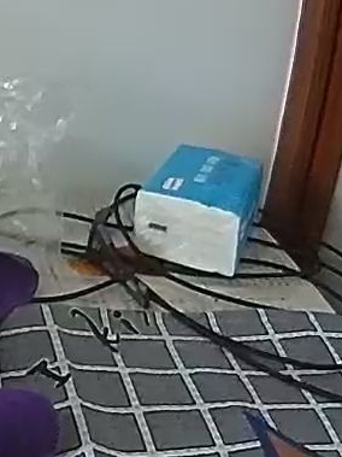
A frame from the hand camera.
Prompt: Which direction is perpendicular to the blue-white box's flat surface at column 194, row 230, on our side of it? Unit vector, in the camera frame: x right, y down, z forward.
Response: (-0.23, 0.32, -0.92)

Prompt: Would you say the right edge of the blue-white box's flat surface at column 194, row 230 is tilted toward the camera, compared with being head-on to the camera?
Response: Yes.

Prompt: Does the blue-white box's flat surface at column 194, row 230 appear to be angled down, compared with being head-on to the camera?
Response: Yes.

